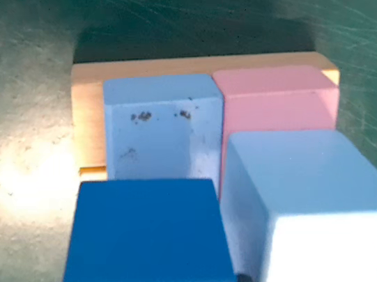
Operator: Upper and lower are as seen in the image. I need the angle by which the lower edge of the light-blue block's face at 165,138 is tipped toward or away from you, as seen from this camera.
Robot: 30 degrees away from me.
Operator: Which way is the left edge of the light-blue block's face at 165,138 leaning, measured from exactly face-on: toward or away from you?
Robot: Toward me.
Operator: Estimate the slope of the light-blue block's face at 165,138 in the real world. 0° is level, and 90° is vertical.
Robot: 2 degrees.
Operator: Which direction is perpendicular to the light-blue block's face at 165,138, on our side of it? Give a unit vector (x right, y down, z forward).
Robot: x=0.20, y=0.50, z=-0.84
